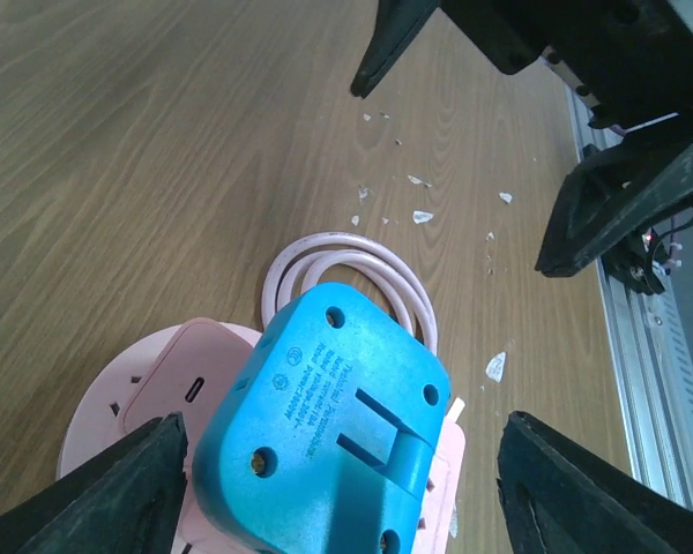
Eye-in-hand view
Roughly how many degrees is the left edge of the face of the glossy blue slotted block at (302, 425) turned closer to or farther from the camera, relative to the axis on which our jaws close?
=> 35 degrees closer
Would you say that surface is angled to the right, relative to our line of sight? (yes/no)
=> yes
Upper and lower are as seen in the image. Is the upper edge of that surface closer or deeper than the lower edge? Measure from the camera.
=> deeper
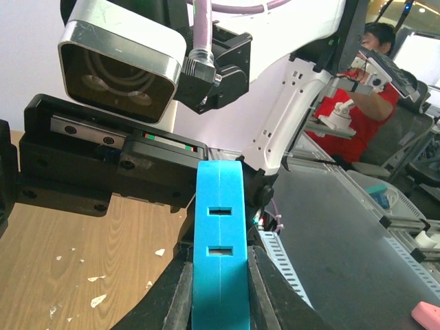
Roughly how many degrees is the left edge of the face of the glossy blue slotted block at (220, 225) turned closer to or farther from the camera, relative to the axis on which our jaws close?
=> 1 degree closer
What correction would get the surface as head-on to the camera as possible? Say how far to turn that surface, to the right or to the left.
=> turn it 1 degree left
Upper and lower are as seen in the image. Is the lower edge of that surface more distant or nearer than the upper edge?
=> nearer
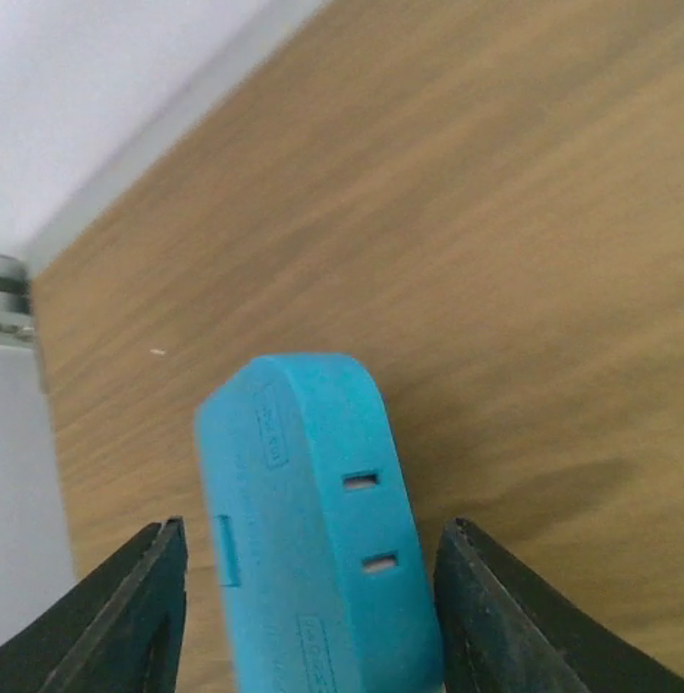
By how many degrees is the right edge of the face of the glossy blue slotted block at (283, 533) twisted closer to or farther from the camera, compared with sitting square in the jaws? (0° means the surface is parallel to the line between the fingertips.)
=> 56 degrees closer
